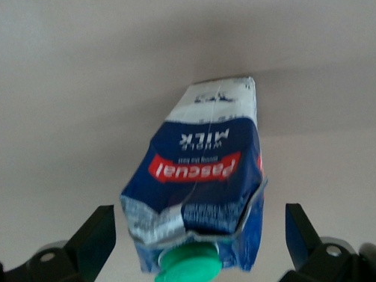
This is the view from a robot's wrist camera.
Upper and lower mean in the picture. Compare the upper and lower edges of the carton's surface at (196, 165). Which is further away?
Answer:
Upper.
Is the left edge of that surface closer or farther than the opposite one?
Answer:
Farther.
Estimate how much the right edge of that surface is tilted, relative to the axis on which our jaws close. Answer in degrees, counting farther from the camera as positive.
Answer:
-7
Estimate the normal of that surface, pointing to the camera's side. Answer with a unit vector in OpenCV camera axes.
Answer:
x=-0.17, y=-0.85, z=-0.49
